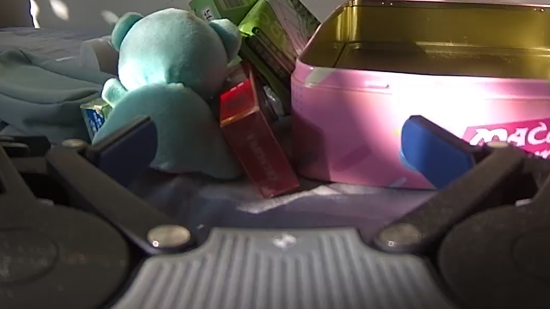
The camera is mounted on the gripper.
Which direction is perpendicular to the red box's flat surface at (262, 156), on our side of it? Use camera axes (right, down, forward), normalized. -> x=0.07, y=0.52, z=-0.85
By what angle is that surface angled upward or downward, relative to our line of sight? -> 32 degrees downward
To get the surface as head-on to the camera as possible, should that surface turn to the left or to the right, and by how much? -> Turn it 3 degrees to the left
